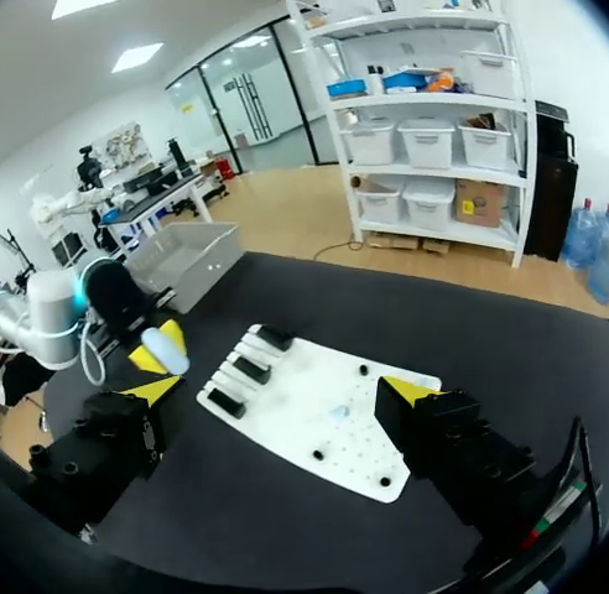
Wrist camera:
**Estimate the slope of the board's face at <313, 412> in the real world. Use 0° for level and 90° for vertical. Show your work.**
Normal (right, down, forward): [-0.24, -0.70, -0.67]
Up: [-0.25, -0.69, -0.68]
Result: 1°.

